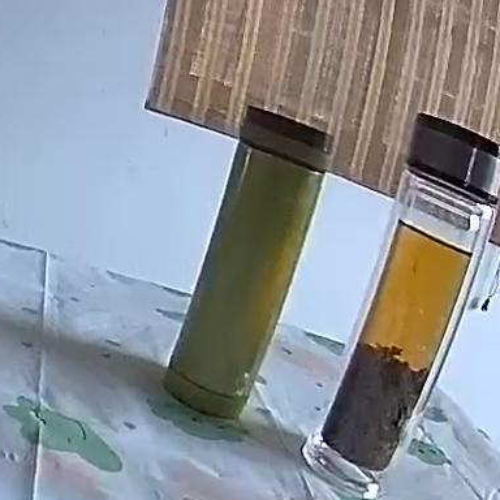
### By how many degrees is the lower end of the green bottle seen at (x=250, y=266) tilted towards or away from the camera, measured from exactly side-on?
8 deg away from the camera

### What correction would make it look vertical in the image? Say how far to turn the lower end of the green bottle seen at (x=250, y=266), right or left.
turn it 18 deg right

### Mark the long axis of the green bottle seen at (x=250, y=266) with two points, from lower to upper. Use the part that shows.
(x=199, y=411) and (x=291, y=118)

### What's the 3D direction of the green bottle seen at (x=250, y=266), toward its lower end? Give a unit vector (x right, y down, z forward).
[-0.33, 0.94, 0.11]

